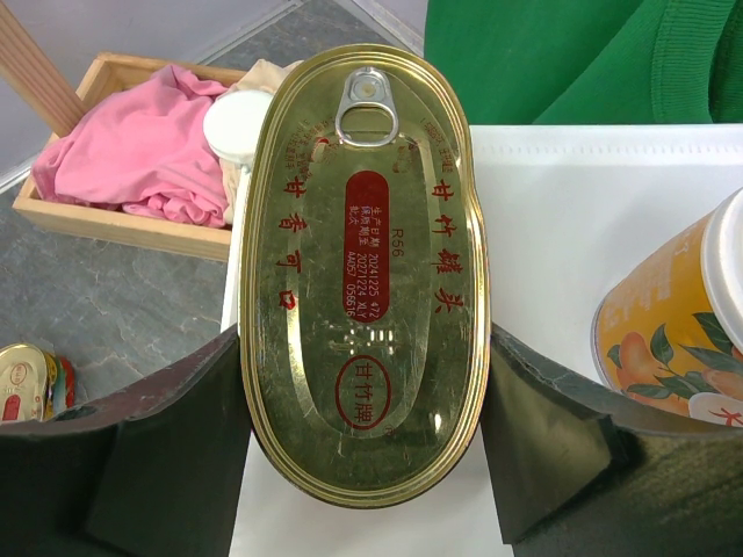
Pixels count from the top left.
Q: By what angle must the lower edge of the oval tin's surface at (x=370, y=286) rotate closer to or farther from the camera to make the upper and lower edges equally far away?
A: turn it farther from the camera by 20°
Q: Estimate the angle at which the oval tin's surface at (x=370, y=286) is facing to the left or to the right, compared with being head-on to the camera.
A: to the right by 2°
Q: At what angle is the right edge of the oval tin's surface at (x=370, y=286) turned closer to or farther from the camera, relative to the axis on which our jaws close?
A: farther from the camera by 1°
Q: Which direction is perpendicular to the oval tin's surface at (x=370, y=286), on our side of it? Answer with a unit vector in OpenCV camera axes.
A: x=0.03, y=-0.35, z=-0.94
